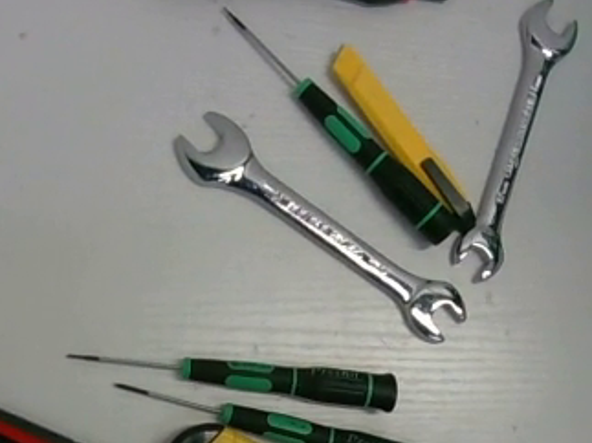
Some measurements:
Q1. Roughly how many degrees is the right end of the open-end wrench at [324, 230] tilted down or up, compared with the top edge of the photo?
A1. Down by 36 degrees.

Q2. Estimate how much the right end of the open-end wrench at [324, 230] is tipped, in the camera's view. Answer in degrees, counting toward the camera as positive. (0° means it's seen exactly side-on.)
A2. -6

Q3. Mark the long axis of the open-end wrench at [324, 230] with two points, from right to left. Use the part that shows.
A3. [458, 327] and [183, 129]

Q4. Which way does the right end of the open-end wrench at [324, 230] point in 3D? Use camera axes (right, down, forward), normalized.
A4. x=0.82, y=0.57, z=0.06

